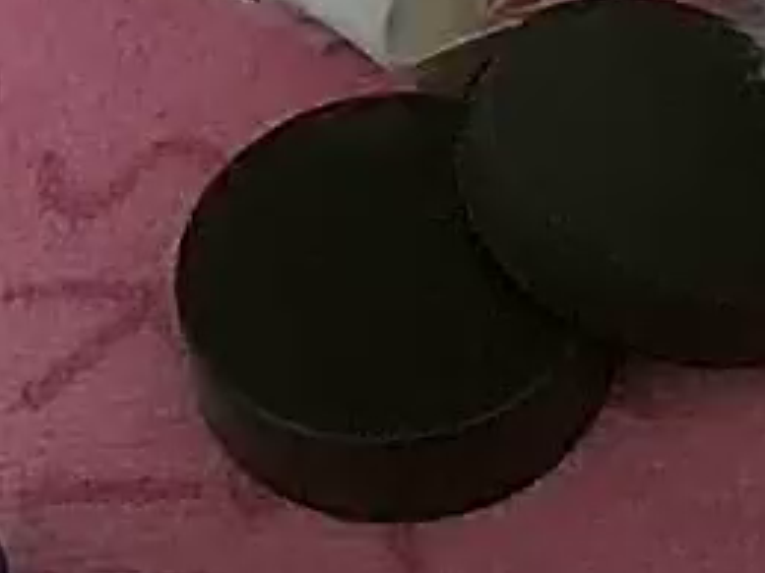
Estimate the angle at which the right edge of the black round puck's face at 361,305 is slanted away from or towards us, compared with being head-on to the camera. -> 9 degrees towards
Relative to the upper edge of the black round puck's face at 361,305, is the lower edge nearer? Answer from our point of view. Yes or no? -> yes
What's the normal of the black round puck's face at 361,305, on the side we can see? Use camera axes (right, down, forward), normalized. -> [-0.13, -0.51, -0.85]
